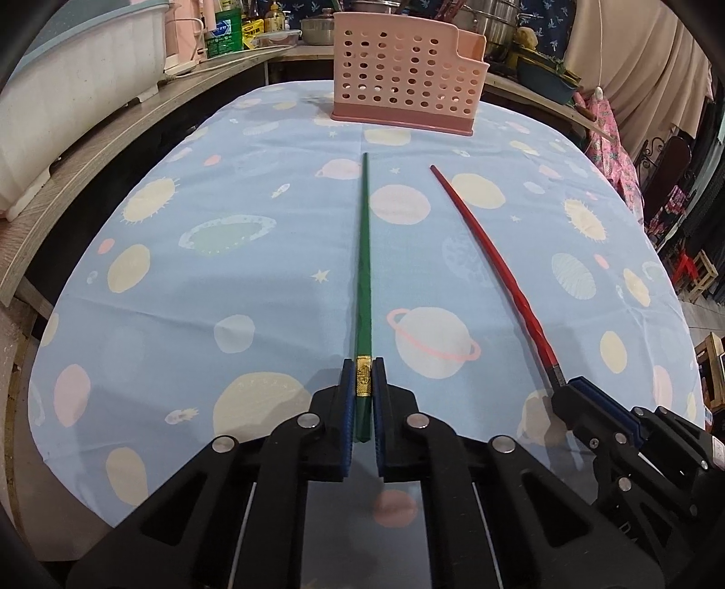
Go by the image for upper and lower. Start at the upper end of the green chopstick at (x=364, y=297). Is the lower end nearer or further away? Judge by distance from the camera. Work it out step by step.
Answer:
Ends: lower (x=362, y=442); upper (x=365, y=152)
Axis, upper to lower (right, down, forward): [-0.01, 0.82, -0.58]
Result: nearer
